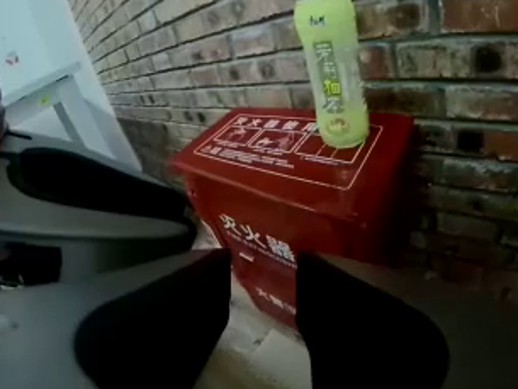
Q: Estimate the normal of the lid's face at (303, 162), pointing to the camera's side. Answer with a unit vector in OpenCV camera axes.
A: [-0.34, -0.68, -0.65]
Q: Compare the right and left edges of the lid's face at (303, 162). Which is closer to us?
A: The right edge.
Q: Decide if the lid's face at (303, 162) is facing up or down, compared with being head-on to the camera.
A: Up.
